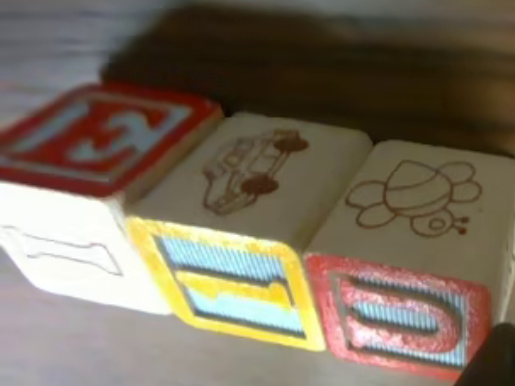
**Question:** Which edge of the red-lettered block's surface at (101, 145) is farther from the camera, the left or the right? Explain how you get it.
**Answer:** Normal (right, down, forward): (-0.24, -0.70, -0.67)
Result: Left

